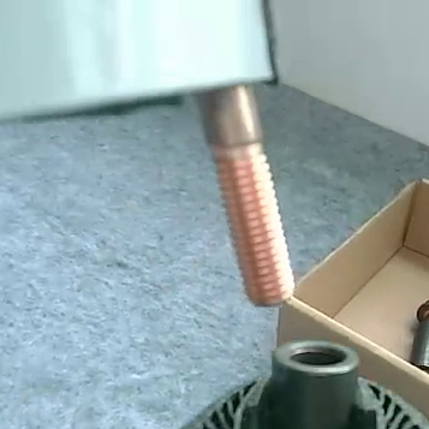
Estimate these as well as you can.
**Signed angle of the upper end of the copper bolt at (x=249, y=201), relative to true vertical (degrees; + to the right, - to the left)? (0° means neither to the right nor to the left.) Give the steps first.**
Ends: upper (x=222, y=88); lower (x=274, y=304)
Axis, lower to upper (right, down, forward): (-0.23, -0.95, -0.19)
Up: (0.00, -0.83, -0.56)
Result: -16

